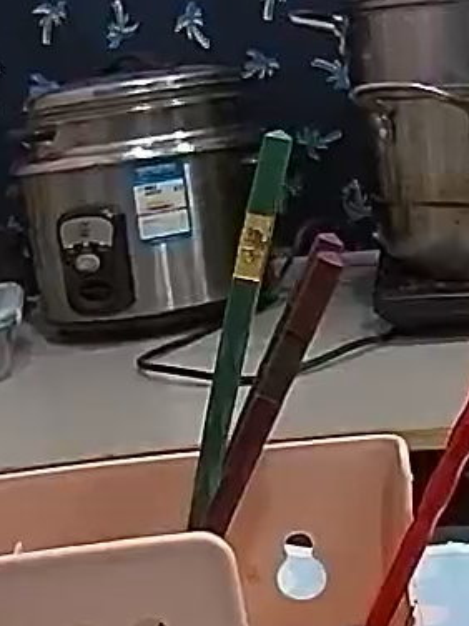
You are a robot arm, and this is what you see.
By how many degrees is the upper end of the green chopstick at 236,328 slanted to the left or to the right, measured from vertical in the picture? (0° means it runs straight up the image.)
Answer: to the right by 12 degrees
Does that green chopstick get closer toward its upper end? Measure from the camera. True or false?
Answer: true
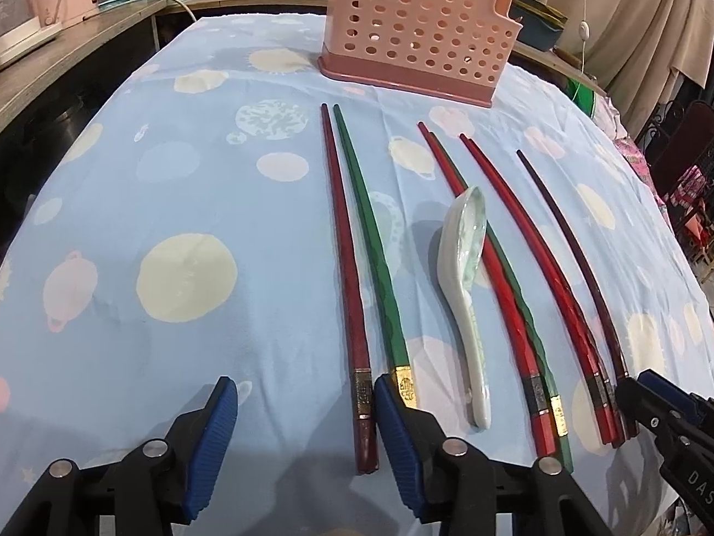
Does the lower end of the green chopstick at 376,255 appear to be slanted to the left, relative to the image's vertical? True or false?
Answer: false
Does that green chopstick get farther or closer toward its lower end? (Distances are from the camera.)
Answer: closer
